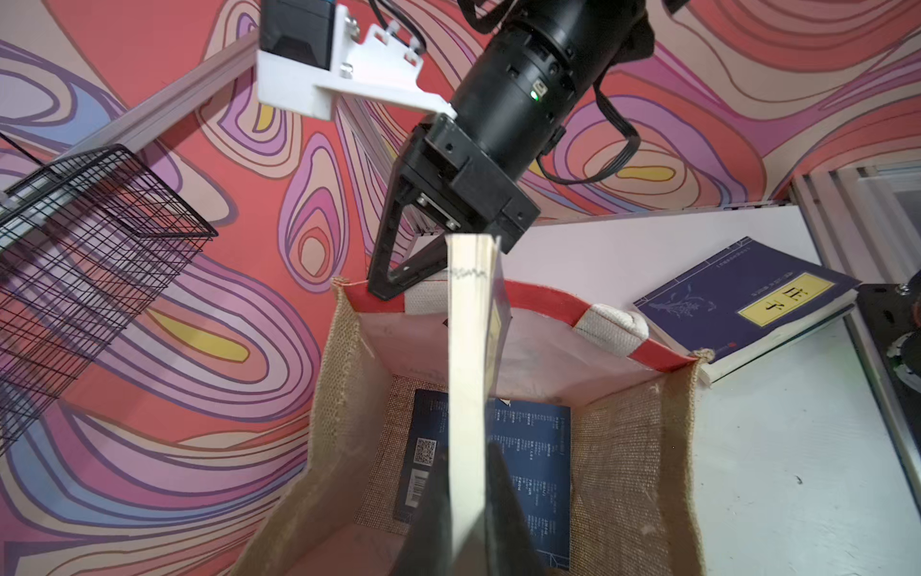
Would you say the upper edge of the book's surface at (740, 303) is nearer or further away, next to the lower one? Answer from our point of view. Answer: Further away
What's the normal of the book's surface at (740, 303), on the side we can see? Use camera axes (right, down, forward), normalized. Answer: [-0.43, -0.72, -0.54]
